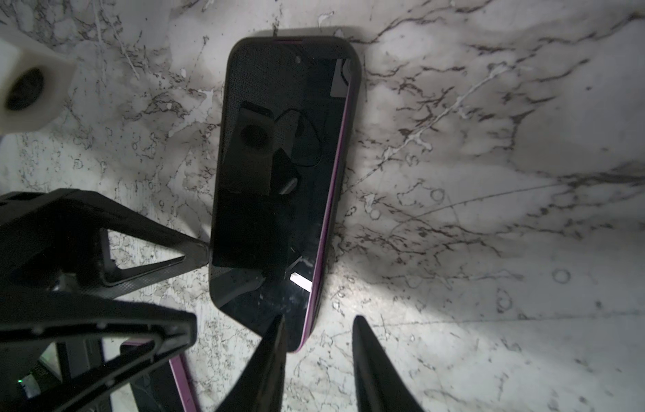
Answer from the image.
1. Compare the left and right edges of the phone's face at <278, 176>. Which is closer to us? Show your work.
Normal (right, down, forward): [-0.39, 0.17, -0.91]
Result: Right.
